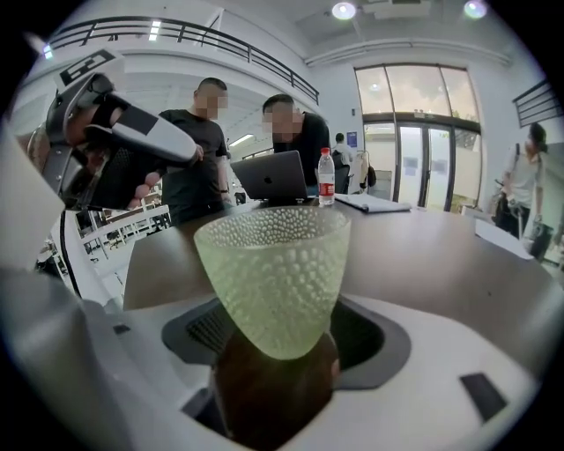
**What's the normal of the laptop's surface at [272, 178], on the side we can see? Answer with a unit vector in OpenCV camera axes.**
x=-0.30, y=0.79, z=-0.53

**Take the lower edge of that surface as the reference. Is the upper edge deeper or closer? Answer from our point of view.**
closer

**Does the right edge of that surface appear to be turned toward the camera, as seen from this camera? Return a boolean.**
true

